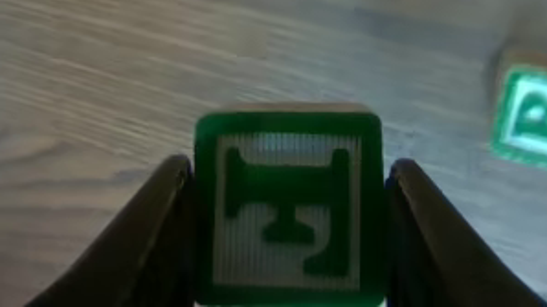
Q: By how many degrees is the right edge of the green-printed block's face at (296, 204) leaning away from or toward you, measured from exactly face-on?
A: toward by 1 deg
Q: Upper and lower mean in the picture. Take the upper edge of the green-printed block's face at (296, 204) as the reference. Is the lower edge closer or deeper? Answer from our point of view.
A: deeper
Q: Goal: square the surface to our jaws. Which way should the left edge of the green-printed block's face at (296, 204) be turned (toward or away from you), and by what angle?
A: turn it toward me by 2 deg
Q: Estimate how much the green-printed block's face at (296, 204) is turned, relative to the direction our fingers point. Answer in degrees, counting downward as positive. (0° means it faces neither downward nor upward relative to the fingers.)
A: -35
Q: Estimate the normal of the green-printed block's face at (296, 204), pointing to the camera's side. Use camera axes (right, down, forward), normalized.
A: x=-0.06, y=0.10, z=-0.99
